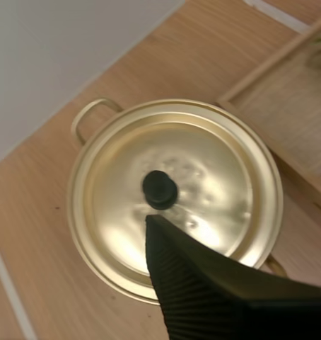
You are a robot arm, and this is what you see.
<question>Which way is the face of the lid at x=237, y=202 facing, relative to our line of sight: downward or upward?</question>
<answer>Up</answer>
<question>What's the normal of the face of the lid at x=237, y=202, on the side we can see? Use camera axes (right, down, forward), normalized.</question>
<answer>(-0.15, -0.29, -0.95)</answer>
